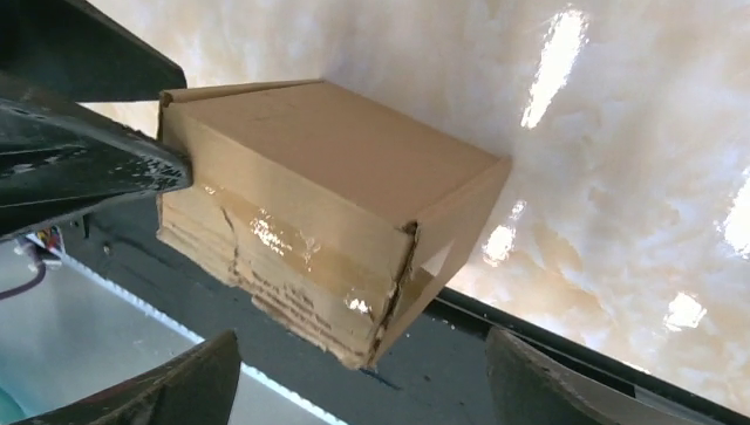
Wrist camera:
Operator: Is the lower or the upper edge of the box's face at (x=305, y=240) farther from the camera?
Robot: The lower edge
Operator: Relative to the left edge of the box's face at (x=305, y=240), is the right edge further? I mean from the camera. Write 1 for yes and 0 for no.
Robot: 0
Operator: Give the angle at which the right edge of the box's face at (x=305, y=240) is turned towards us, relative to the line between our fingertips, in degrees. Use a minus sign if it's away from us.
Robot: 31
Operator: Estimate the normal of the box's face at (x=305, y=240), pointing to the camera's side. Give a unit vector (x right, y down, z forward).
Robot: x=-0.50, y=0.23, z=-0.83
